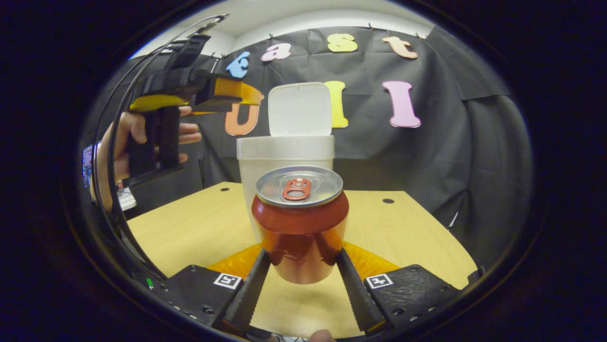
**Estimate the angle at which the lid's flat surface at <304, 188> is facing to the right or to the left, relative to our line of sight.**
left by 4 deg

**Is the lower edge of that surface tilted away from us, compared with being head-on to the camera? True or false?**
false

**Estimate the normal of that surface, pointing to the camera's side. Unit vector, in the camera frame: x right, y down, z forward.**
(-0.04, -0.88, -0.48)

